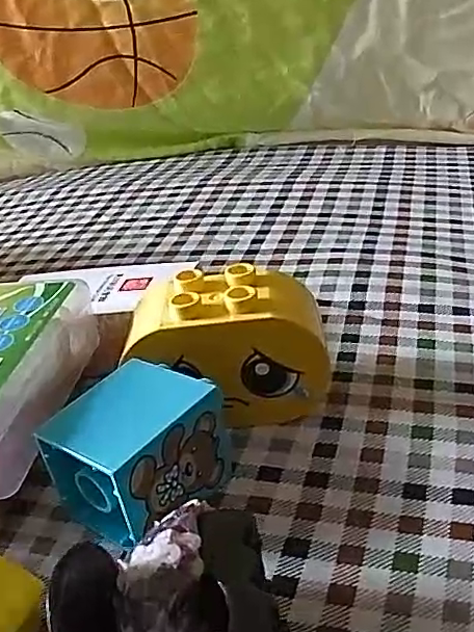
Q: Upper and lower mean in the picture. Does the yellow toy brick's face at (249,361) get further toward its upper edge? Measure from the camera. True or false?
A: False.
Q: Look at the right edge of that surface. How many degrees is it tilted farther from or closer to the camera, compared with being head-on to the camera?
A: 2 degrees farther from the camera.
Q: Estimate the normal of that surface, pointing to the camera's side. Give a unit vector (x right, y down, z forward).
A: [0.01, 0.45, -0.89]
